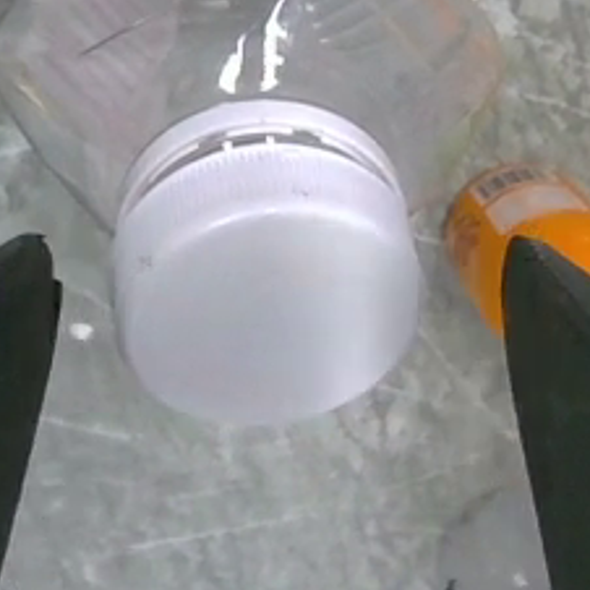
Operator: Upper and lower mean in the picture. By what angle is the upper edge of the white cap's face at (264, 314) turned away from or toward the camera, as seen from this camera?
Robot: 38° toward
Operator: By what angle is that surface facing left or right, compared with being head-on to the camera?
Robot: 5° right
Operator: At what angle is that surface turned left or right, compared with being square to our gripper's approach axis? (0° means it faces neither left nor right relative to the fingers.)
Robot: 7° right
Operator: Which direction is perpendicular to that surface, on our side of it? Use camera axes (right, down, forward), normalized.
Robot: [0.09, 0.60, -0.79]
